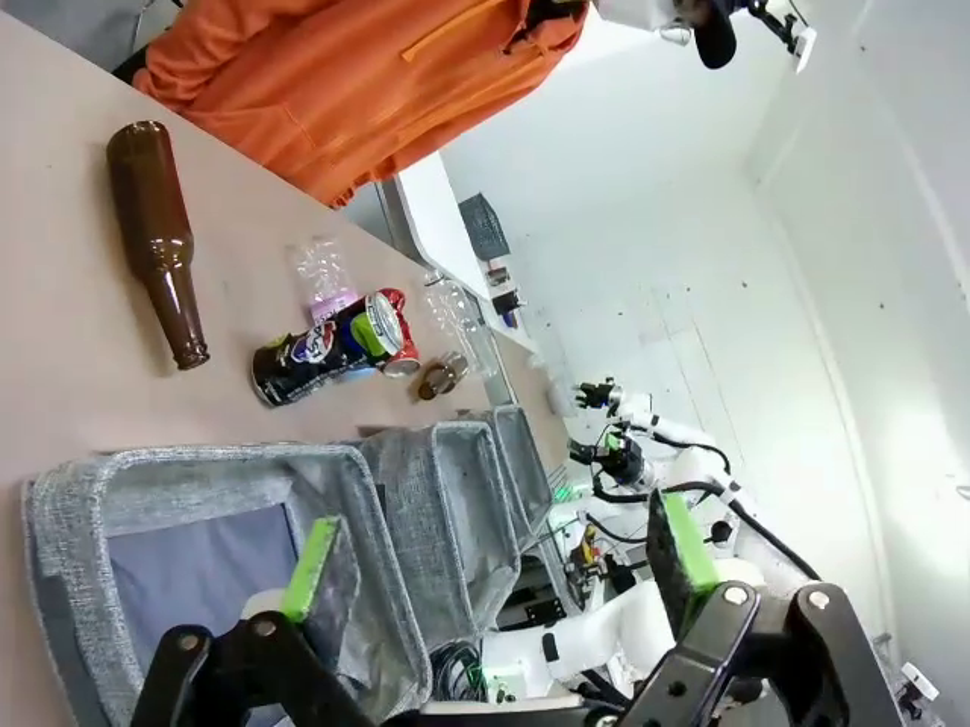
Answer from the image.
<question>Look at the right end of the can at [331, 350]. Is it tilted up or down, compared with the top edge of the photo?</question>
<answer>Up</answer>
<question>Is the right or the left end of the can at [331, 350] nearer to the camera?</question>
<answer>The right end</answer>
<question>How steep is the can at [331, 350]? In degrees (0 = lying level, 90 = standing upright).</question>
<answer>82°</answer>
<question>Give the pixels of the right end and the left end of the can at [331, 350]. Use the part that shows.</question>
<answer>[409, 316] and [254, 386]</answer>
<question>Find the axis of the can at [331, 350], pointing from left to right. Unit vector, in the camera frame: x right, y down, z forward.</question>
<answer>[0.92, -0.38, -0.08]</answer>
